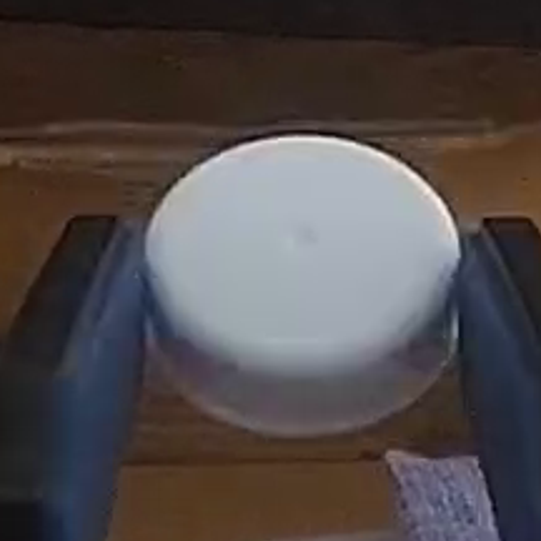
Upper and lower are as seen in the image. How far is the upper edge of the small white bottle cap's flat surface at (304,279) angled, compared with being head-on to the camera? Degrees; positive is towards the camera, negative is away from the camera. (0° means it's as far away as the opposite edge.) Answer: -29
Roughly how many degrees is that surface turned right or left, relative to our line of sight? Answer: 3 degrees right
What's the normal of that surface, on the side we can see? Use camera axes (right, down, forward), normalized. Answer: (0.03, -0.49, -0.87)
